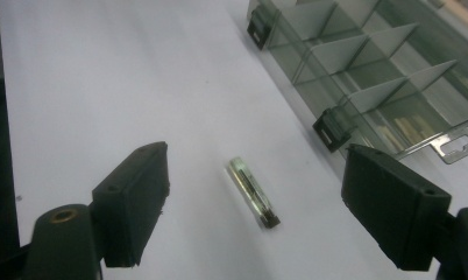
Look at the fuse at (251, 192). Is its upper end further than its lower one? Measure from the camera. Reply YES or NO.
YES

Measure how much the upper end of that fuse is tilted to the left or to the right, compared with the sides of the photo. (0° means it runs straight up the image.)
32 degrees left

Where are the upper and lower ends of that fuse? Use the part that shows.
(231, 159) and (273, 227)

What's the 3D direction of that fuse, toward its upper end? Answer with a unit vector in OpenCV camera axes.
[-0.50, -0.78, 0.38]

